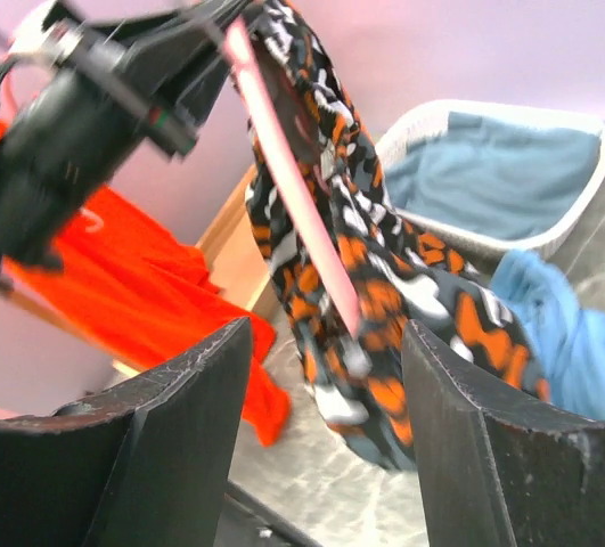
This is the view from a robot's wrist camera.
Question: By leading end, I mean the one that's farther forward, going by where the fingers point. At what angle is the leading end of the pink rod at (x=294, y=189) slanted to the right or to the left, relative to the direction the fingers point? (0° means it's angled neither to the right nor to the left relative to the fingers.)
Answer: 27 deg left

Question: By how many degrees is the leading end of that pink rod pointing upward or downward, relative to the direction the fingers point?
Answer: 30 deg up

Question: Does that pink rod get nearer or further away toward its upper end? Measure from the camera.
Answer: further away

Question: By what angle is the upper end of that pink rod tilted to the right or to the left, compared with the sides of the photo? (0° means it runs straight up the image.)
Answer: 24 deg left

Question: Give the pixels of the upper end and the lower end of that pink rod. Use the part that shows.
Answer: (x=222, y=24) and (x=357, y=333)

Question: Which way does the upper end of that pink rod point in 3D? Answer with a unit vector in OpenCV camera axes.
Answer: x=-0.38, y=-0.90, z=0.19

